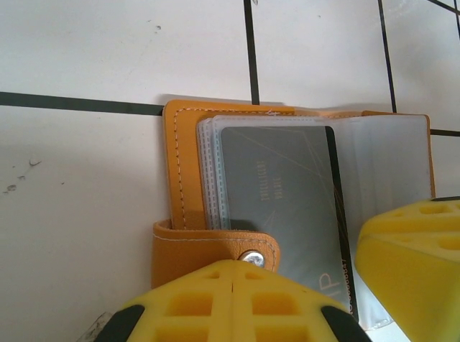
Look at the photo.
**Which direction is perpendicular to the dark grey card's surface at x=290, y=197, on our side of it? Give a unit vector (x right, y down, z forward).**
(0.43, -0.13, -0.89)

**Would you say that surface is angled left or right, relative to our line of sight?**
Right

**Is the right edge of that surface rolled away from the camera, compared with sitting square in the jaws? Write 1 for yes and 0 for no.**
1

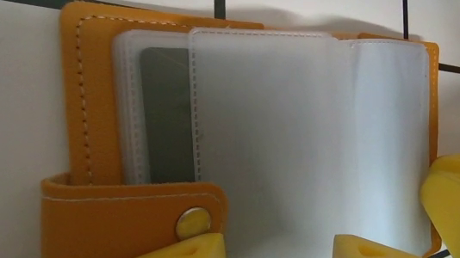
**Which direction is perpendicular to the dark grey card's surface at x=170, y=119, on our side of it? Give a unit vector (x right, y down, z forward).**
(0.35, -0.02, -0.94)

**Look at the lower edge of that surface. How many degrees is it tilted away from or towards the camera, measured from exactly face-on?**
Towards the camera by 3°

